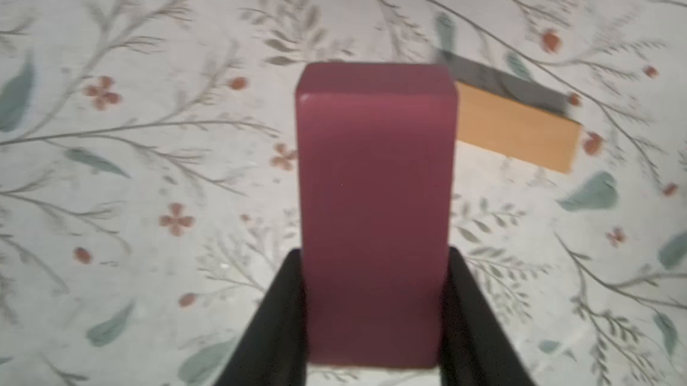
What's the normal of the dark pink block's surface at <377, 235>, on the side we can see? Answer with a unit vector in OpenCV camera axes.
[-0.08, 0.55, -0.83]
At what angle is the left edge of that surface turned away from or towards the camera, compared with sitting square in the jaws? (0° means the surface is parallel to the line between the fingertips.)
away by 1 deg
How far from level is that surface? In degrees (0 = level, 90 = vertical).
13 deg
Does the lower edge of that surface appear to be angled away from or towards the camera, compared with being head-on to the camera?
away
